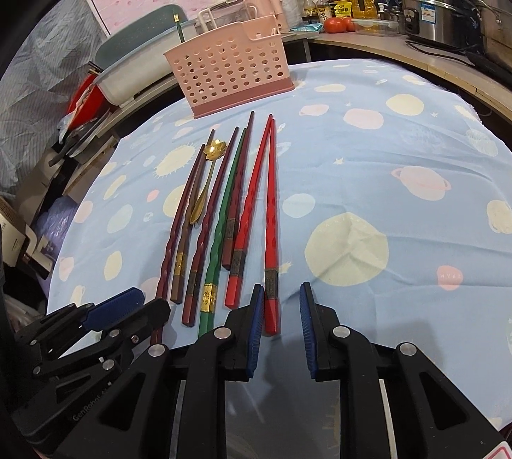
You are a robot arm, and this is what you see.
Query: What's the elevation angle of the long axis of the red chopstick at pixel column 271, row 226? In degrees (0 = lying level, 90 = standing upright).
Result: 0°
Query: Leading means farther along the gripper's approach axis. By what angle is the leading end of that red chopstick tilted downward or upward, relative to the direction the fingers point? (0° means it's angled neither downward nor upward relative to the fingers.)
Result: Up by 42°
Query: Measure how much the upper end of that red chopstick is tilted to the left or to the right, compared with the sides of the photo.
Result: 0°
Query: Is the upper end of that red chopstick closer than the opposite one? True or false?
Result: False
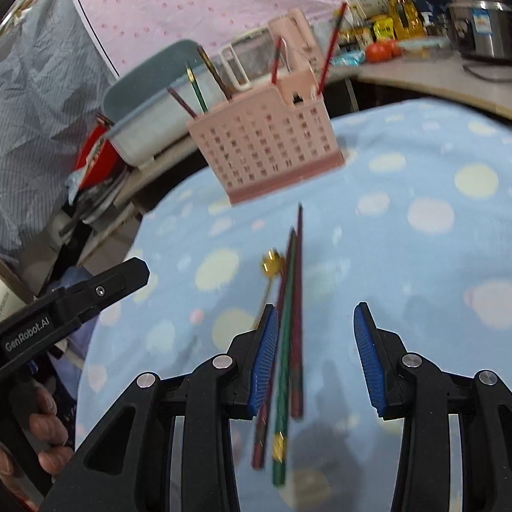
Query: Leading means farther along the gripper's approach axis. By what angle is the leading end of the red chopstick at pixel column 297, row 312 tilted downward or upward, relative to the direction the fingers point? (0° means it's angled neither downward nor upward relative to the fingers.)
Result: Up by 30°
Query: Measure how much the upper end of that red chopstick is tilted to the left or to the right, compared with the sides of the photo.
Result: Right by 1°
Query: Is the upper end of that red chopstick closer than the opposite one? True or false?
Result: False
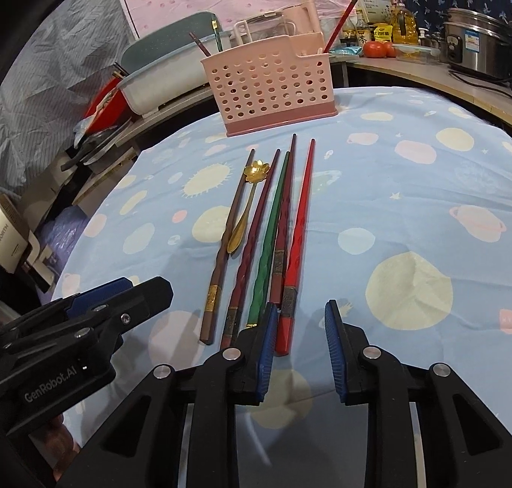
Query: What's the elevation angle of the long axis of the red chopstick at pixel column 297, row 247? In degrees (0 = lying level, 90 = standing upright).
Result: 1°
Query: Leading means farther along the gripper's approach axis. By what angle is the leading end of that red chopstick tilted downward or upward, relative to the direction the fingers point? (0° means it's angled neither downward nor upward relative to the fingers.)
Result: Up by 37°
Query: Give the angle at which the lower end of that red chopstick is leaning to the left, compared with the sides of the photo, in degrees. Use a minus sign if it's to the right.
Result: 8
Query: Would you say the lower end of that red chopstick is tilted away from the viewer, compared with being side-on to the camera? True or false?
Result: False
